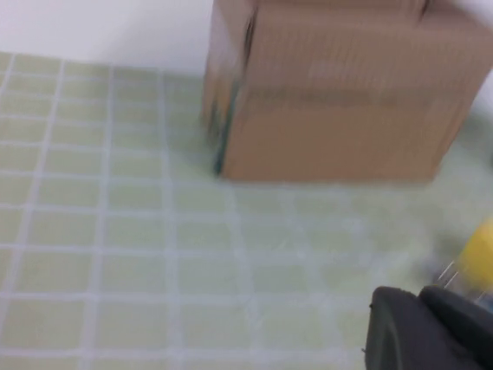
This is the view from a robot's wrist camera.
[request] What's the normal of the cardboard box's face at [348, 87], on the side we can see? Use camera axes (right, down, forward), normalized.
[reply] x=0.25, y=0.60, z=-0.76
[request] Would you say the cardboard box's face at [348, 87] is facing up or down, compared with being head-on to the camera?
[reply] down
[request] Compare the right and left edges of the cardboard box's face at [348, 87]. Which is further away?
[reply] the right edge
